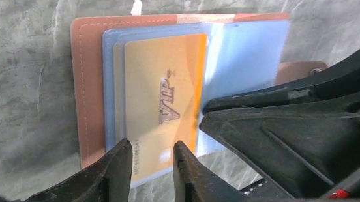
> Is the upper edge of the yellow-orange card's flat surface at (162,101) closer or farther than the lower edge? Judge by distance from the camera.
Closer
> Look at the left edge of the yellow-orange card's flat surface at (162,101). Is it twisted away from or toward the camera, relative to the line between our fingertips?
Toward the camera
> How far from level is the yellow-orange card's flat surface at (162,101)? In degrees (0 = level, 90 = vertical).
2 deg
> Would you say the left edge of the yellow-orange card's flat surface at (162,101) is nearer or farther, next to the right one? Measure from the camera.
Nearer
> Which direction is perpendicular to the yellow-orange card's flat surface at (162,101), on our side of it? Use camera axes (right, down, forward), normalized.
(0.60, 0.34, -0.72)
